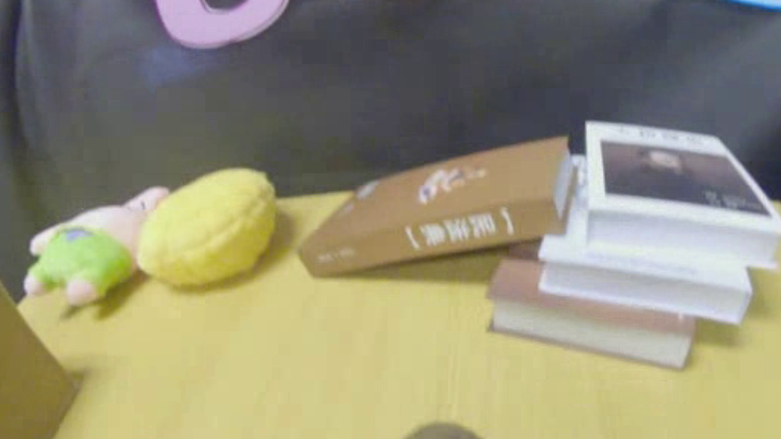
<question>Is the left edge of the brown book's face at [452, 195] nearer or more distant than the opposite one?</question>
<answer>more distant</answer>
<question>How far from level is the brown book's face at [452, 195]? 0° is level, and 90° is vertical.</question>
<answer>17 degrees</answer>
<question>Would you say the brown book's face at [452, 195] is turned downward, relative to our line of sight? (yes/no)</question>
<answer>no</answer>
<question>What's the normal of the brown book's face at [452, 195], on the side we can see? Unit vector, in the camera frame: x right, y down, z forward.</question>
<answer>(-0.45, -0.83, -0.33)</answer>
